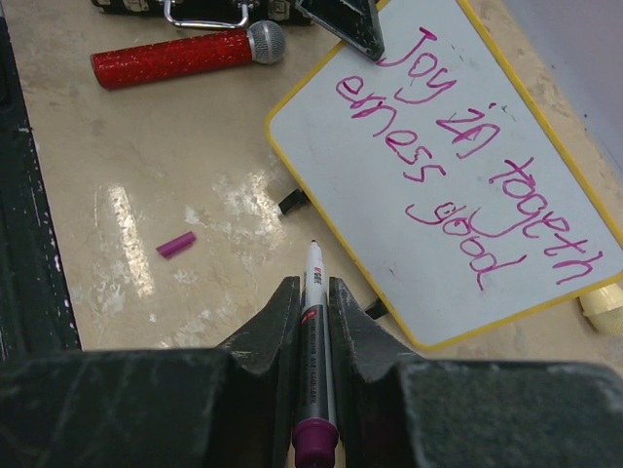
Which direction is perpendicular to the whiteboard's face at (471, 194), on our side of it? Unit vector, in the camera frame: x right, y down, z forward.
x=-0.47, y=0.32, z=-0.82
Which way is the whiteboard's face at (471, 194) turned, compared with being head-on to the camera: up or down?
Down
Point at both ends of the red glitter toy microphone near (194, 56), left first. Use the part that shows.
(95, 75) and (284, 38)
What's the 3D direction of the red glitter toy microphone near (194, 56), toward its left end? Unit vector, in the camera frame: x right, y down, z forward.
x=-0.95, y=0.27, z=-0.15
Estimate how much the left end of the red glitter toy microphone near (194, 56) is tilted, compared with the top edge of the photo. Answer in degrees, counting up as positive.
-11
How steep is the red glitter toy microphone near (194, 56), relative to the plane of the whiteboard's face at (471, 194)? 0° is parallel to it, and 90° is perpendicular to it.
41 degrees
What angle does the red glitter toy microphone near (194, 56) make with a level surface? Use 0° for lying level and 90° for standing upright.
3 degrees
